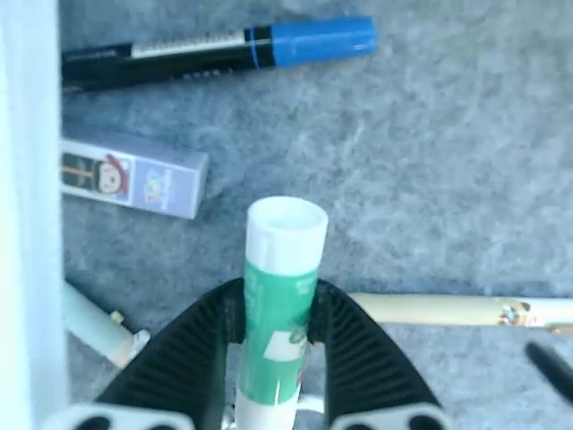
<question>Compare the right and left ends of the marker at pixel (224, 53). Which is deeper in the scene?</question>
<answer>the left end</answer>
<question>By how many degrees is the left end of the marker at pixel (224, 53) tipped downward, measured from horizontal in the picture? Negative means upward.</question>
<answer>7</answer>
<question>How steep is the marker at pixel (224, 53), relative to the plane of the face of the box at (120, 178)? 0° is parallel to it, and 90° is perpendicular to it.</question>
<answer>0°</answer>
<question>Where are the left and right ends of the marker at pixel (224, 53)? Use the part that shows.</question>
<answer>(59, 74) and (375, 33)</answer>
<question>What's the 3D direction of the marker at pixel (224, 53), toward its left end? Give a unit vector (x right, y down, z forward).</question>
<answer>[-0.99, 0.10, 0.09]</answer>
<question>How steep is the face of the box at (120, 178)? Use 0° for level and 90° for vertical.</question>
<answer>0°</answer>
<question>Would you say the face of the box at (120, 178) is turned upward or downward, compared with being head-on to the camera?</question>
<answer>downward</answer>
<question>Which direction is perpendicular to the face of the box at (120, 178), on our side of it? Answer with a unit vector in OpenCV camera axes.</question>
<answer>[-0.03, 0.51, -0.86]</answer>
